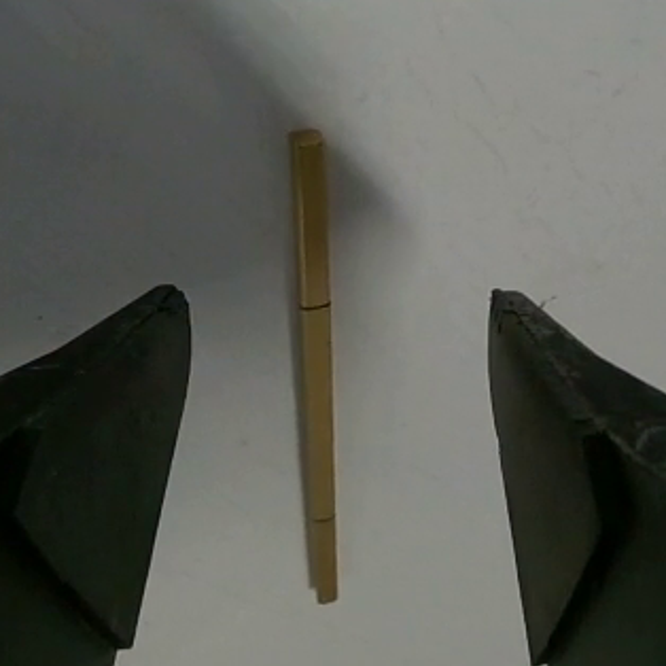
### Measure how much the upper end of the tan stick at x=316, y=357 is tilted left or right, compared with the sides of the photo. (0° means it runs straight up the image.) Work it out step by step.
Ends: upper x=308, y=130; lower x=325, y=603
Result: 2° left

